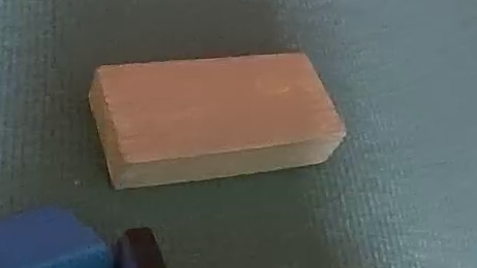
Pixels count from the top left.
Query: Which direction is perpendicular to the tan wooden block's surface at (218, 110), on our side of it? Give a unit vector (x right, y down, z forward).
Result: (0.33, -0.53, -0.78)
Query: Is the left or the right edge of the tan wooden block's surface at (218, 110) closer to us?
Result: left
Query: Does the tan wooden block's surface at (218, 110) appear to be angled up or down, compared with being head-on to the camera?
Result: up
